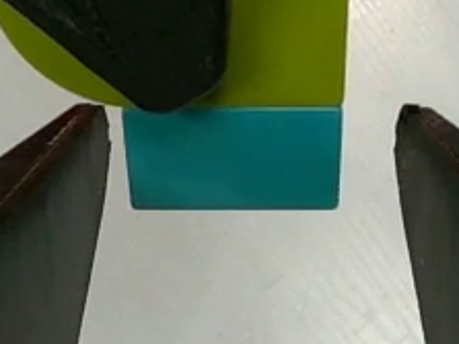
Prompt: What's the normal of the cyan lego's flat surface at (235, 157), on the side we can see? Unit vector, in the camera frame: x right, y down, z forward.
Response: x=0.02, y=0.63, z=-0.78

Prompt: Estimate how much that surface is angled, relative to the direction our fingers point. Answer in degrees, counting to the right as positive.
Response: 3

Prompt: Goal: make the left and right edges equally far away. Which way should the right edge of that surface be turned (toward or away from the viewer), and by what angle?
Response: Turn it toward the viewer by 2°

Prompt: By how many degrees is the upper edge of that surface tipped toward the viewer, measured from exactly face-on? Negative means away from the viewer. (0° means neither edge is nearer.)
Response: 38

